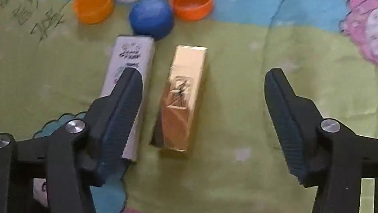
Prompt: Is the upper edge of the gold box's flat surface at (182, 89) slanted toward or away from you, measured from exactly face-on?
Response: Away.

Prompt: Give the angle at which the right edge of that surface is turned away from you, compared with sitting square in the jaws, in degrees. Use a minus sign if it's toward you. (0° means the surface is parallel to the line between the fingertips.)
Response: -1

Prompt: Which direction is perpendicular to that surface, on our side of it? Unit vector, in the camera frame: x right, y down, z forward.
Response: x=-0.06, y=-0.31, z=-0.95

